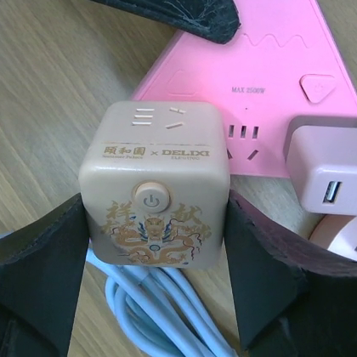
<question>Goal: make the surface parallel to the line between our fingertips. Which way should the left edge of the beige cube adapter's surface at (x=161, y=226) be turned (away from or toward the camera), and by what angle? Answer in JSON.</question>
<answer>{"turn": "toward", "degrees": 4}</answer>
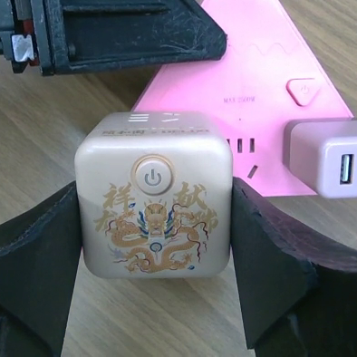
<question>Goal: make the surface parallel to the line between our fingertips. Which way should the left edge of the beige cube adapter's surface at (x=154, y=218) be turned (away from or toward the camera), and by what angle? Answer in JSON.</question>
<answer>{"turn": "away", "degrees": 1}</answer>
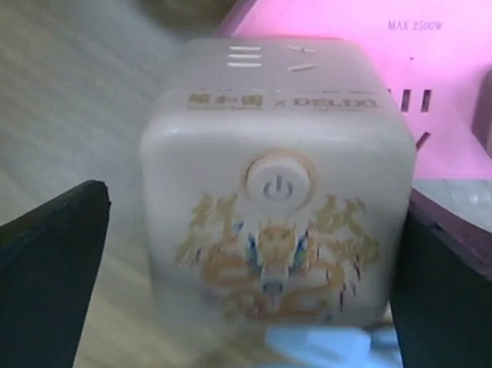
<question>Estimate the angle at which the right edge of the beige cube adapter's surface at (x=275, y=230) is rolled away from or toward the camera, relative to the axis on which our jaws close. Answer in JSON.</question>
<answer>{"direction": "away", "degrees": 1}</answer>
